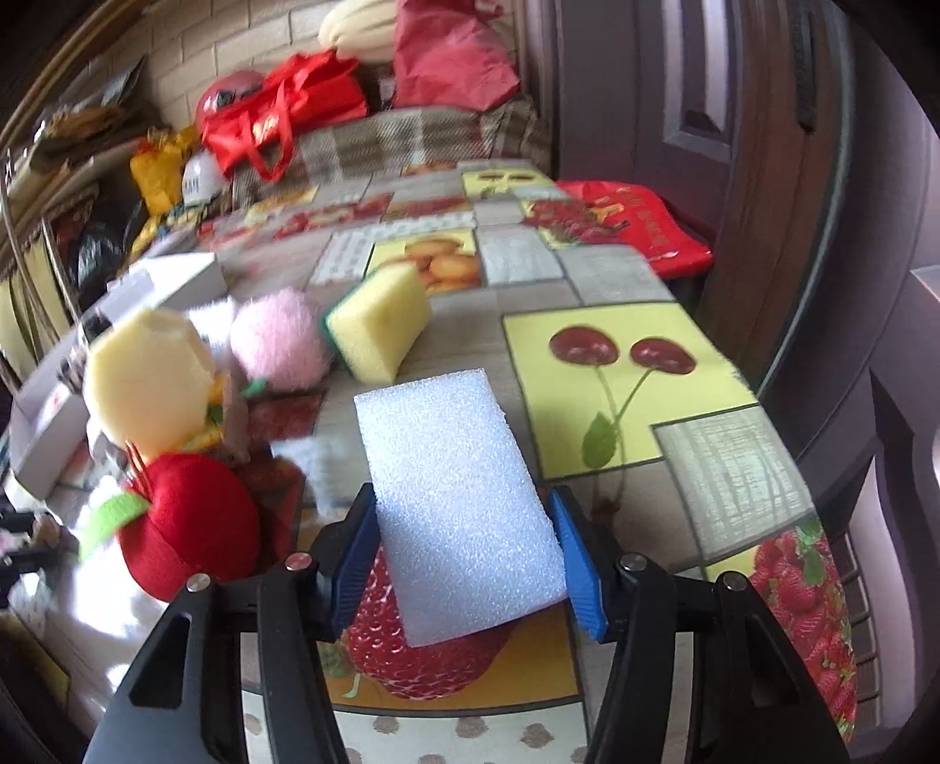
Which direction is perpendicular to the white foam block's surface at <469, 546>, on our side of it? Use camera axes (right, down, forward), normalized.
x=-0.04, y=-0.51, z=-0.86
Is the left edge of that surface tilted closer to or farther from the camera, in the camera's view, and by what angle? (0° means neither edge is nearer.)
2 degrees farther from the camera
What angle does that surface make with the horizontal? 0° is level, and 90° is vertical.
14 degrees
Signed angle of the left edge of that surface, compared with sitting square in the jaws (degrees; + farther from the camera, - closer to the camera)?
3
